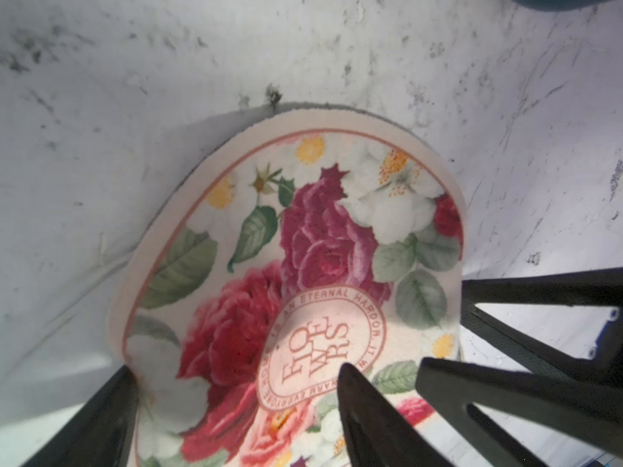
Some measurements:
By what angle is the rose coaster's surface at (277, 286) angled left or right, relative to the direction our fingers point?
19° right
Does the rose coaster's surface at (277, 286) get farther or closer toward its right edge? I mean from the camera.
Farther
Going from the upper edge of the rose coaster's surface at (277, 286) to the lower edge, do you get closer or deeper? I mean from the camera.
Deeper
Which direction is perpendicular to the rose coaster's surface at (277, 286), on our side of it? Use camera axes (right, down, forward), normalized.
(0.54, 0.24, -0.81)
